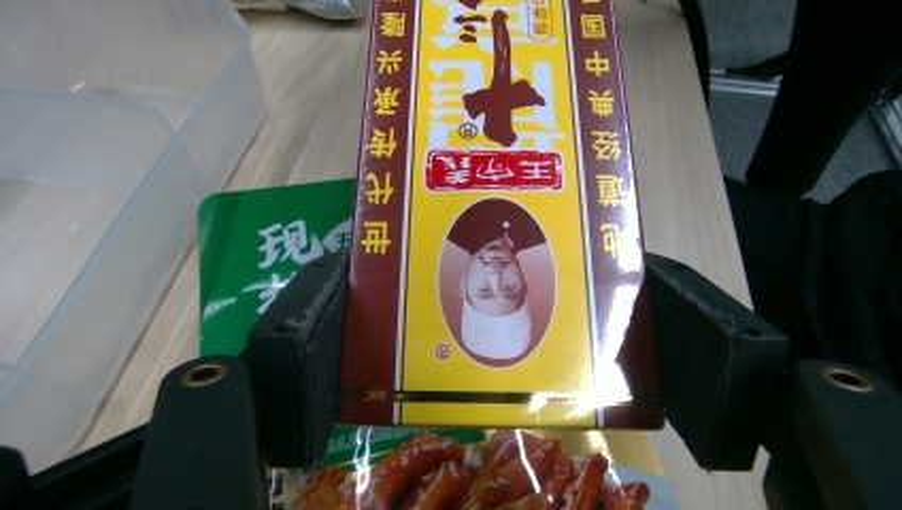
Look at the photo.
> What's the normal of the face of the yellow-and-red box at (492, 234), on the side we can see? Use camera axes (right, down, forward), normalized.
[0.00, -0.28, -0.96]
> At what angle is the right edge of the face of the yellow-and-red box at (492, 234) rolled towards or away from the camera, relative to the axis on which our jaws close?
0 deg
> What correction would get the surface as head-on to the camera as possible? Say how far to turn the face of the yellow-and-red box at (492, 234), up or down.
turn it 19 deg down
